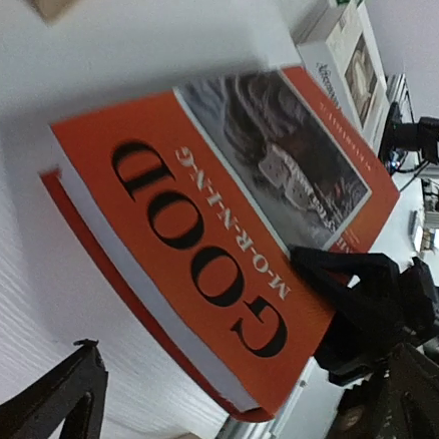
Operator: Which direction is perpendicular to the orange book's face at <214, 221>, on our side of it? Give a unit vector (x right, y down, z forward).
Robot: (0.47, -0.38, -0.80)
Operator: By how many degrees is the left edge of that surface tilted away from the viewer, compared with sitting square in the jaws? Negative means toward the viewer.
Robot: -33
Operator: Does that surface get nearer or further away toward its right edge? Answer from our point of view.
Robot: further away
